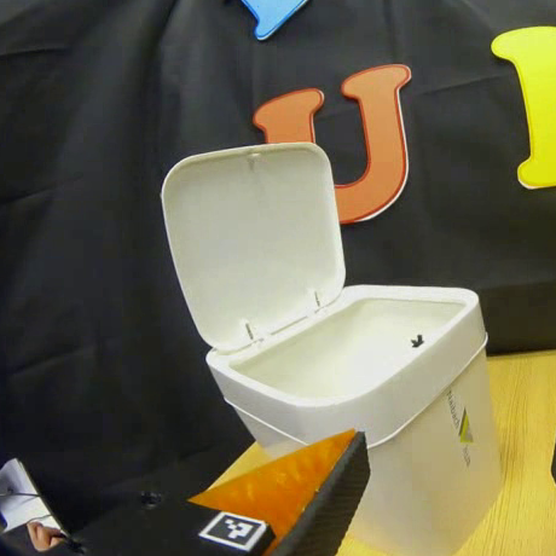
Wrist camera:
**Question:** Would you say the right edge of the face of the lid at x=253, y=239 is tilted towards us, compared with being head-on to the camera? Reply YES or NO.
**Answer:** NO

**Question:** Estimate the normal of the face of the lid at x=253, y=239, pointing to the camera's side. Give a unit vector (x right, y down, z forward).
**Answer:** [0.59, 0.07, -0.80]

